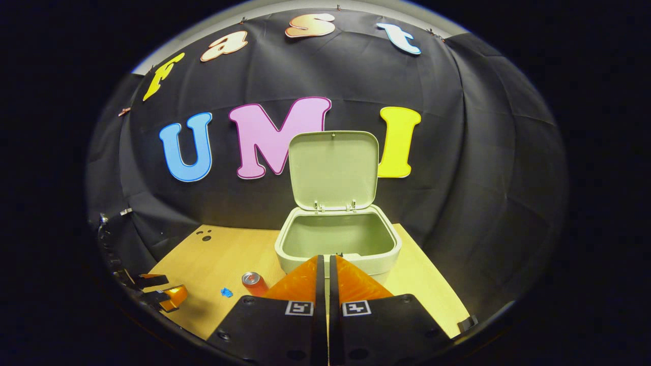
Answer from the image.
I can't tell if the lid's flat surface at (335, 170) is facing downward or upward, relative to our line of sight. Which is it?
down
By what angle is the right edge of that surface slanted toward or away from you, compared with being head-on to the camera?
4° away
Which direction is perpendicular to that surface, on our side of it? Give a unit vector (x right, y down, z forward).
x=0.01, y=0.31, z=-0.95
